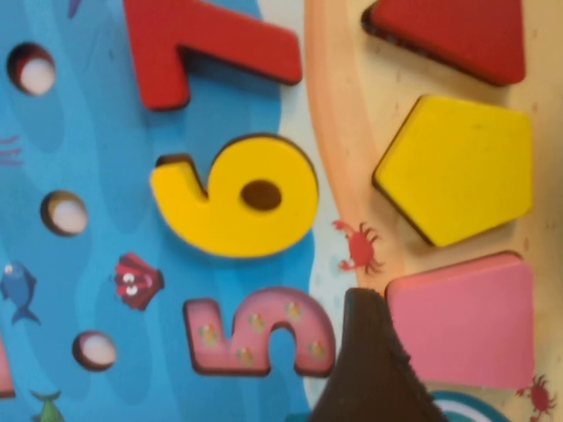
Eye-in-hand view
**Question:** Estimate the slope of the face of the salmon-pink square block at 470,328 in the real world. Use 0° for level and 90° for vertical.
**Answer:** 4°

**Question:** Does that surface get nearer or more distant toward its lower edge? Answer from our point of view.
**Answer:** more distant

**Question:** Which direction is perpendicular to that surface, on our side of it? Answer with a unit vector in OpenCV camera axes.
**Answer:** x=-0.09, y=0.17, z=-0.98

